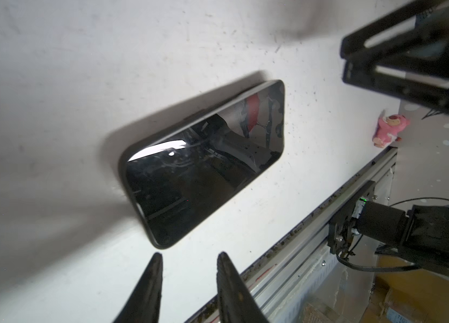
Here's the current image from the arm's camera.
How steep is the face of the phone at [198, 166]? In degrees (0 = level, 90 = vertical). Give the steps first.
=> Normal (right, down, forward): [0.67, 0.25, -0.70]
Up: [0.68, 0.23, -0.69]
Result: 1°.
